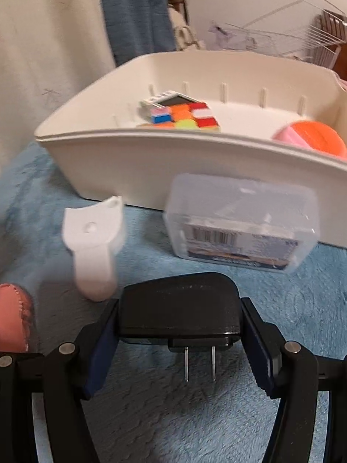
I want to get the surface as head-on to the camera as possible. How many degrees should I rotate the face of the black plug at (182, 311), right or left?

turn it right by 1°

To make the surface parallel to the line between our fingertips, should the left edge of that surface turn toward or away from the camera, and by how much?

turn it toward the camera by 1°

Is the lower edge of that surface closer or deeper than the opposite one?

closer

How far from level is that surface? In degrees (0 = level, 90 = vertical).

5°

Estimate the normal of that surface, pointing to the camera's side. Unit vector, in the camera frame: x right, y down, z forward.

(-0.04, -0.58, -0.81)

